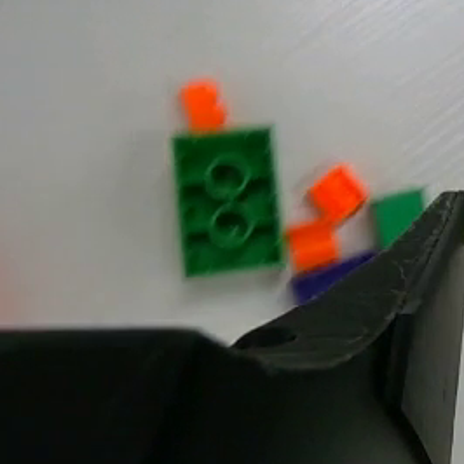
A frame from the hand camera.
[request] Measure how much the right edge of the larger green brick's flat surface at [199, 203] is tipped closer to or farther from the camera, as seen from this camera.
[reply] 9° closer to the camera.
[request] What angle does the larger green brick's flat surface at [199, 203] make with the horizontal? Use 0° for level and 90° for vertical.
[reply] 2°.
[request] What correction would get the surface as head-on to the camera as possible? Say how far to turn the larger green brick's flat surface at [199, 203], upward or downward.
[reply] Turn it 3° upward.
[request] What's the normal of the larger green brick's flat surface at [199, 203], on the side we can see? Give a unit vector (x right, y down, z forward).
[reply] (-0.11, 0.10, -0.99)
